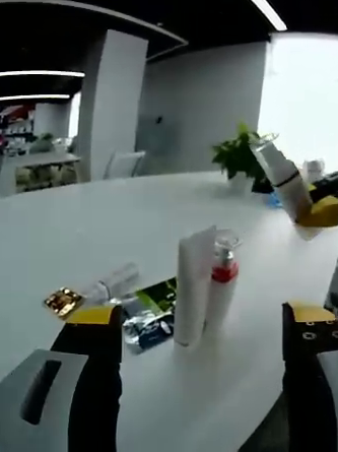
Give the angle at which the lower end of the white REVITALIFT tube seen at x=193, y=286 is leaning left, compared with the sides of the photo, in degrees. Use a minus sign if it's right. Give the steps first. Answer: Ends: lower x=186, y=347; upper x=199, y=225
Result: 6
